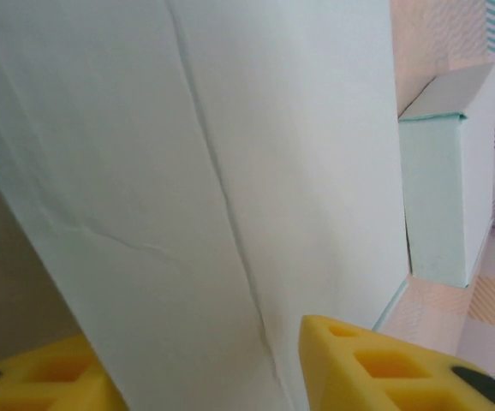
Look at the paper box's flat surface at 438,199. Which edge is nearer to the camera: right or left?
Right
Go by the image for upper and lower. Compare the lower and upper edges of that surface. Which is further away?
Lower
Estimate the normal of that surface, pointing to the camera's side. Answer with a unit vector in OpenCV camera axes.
(-0.58, 0.54, -0.61)
